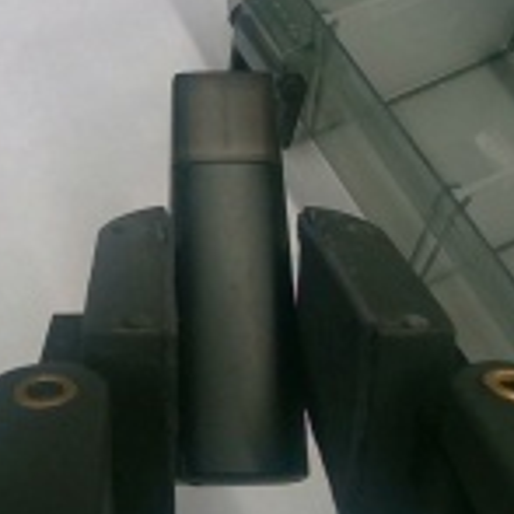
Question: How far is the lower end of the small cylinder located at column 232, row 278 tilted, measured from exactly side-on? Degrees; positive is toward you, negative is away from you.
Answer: 29

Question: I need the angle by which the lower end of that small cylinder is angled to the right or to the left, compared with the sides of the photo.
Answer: 4° right

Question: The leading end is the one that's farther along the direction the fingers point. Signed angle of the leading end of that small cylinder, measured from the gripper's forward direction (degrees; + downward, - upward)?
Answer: -46

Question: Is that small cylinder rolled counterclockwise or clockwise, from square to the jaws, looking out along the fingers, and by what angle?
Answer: 3° CCW

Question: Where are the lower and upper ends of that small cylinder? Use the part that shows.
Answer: column 246, row 482 and column 217, row 72

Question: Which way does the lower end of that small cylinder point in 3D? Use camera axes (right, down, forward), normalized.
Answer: (0.08, 0.88, -0.47)

